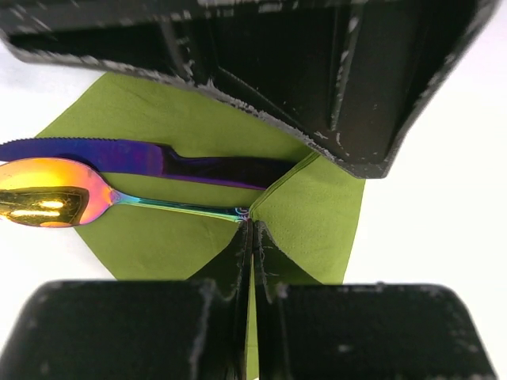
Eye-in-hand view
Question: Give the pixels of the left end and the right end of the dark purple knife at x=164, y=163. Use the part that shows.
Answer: x=0, y=140 and x=292, y=180

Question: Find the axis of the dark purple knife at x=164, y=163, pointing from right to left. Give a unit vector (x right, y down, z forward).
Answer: [-0.99, -0.14, 0.08]

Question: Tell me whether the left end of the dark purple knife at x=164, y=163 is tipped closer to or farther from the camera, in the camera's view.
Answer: Farther from the camera

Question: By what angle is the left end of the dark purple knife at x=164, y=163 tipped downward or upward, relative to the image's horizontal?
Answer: 8° upward

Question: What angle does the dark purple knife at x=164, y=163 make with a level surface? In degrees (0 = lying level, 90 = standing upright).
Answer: 0°

